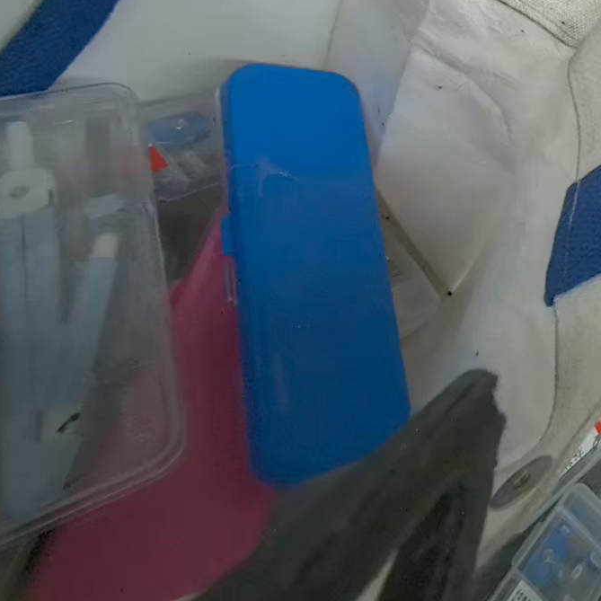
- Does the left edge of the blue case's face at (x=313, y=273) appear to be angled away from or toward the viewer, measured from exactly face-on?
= Toward
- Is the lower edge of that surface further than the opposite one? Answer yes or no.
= No
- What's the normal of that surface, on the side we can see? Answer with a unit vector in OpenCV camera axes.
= (0.17, -0.38, -0.91)
